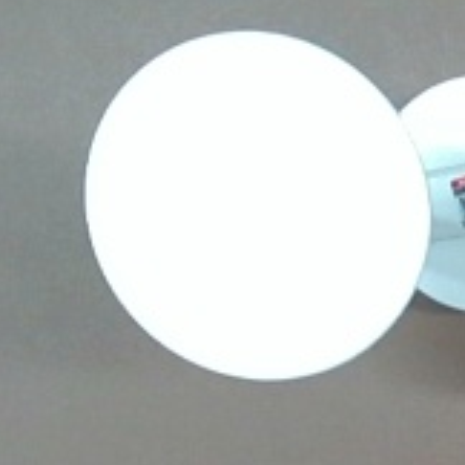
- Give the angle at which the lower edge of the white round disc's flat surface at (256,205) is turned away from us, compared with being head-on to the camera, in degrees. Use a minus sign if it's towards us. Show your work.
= Normal (right, down, forward): [-0.22, 0.00, -0.98]
Result: -1
